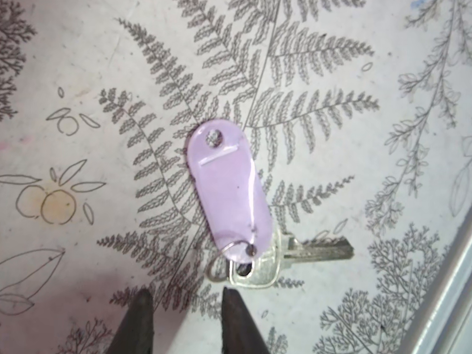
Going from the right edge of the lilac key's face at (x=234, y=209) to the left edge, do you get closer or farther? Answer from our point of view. closer
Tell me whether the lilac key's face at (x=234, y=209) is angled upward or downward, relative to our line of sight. down
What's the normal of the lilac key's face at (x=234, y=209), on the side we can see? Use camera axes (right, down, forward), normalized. [0.39, 0.25, -0.89]
